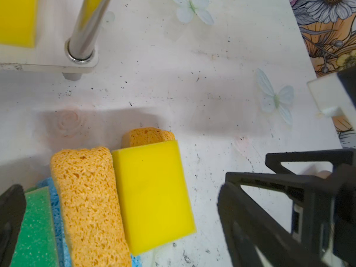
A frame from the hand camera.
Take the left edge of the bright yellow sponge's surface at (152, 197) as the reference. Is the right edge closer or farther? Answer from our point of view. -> farther
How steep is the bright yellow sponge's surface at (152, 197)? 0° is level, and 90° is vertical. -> 0°
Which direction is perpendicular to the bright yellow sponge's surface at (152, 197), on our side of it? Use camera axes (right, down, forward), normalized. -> [0.57, -0.11, -0.82]
